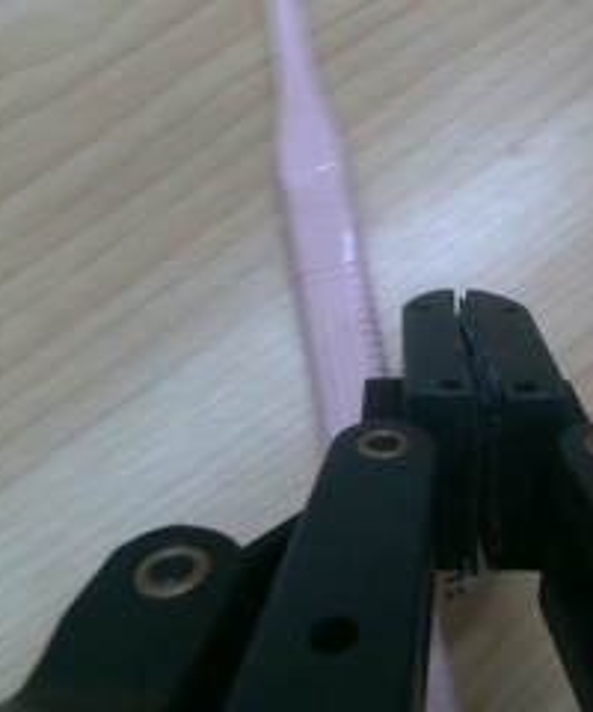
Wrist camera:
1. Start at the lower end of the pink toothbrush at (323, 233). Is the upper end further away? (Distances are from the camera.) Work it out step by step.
Ends: upper (285, 0); lower (357, 438)
Axis, lower to upper (right, down, forward): (-0.13, -0.94, 0.31)
Result: yes
